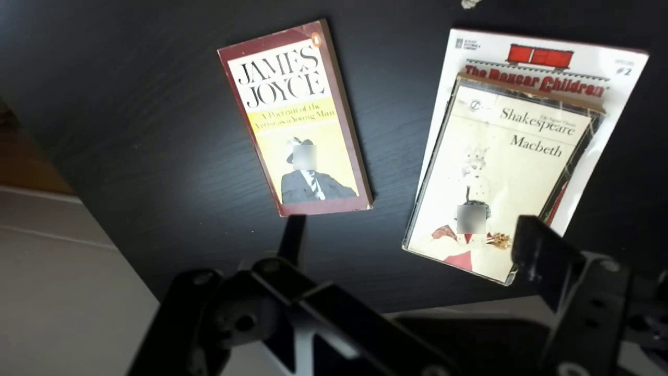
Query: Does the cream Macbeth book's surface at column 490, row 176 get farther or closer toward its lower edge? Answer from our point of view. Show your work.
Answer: Normal (right, down, forward): [-0.31, 0.49, -0.82]
Result: Farther
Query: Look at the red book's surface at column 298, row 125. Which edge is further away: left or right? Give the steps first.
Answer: Normal (right, down, forward): [-0.28, 0.47, -0.84]
Result: The left edge
